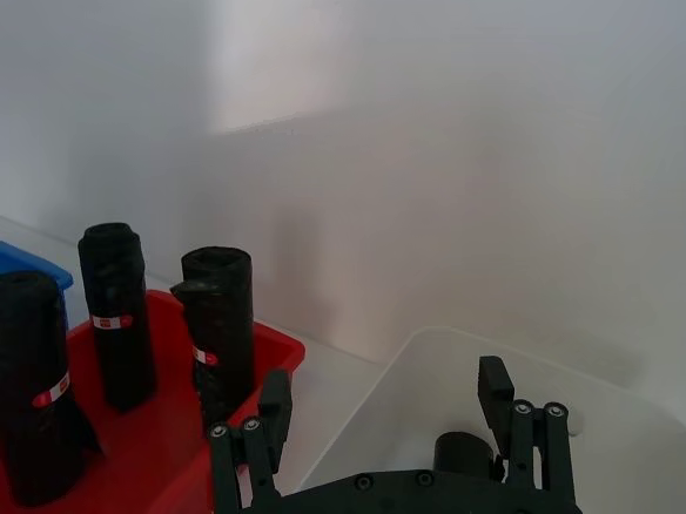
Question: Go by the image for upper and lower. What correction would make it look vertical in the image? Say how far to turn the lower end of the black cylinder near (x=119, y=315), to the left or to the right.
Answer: Turn it 10° left

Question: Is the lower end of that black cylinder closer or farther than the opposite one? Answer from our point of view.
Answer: Farther

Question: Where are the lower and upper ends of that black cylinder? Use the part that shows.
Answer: (x=135, y=408) and (x=103, y=223)

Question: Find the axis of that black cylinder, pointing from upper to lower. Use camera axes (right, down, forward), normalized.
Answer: (-0.07, 0.87, 0.49)

